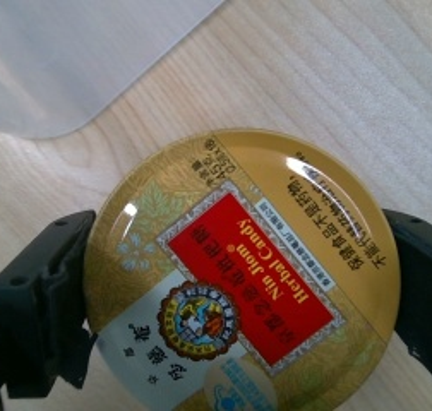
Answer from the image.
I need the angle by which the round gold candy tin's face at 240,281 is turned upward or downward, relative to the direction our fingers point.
13° up
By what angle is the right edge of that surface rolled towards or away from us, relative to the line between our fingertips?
1° towards
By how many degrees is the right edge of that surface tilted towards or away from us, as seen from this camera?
5° away
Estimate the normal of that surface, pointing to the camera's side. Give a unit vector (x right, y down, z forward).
(0.03, 0.07, -1.00)
